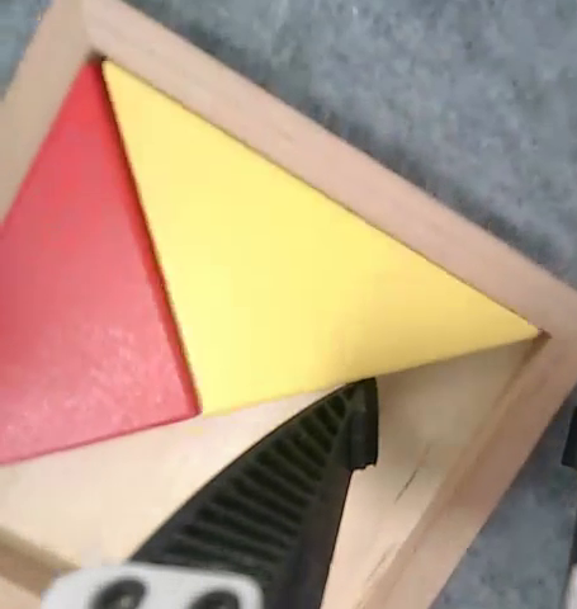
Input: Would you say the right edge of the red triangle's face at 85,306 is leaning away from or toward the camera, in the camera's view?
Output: Toward the camera
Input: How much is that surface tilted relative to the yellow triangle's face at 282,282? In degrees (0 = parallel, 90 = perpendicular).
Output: 2°
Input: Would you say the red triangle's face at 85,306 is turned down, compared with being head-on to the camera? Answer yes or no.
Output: Yes
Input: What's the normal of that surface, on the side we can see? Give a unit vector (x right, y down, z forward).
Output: (-0.21, 0.16, -0.96)
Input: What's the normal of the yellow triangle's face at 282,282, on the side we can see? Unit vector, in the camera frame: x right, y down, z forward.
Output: (-0.19, 0.19, -0.96)
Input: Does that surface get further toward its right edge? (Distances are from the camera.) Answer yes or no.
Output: No
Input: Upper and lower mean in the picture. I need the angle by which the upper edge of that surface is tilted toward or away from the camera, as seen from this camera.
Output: 9° toward the camera
